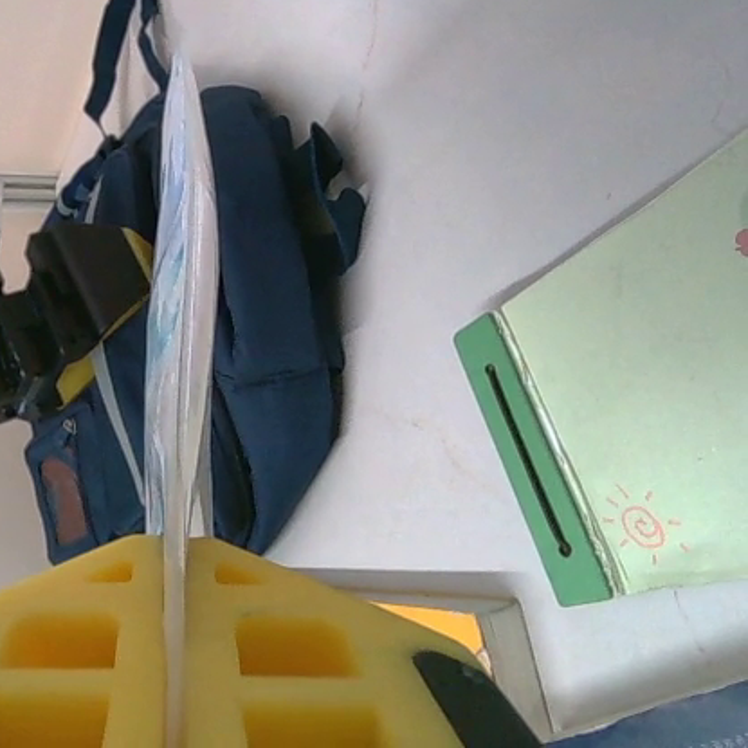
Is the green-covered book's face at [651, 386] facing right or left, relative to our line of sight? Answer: left
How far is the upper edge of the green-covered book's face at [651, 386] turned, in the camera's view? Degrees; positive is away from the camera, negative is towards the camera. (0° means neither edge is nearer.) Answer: -4
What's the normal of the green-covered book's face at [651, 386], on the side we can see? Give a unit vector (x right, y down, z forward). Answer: [-0.76, 0.04, -0.65]
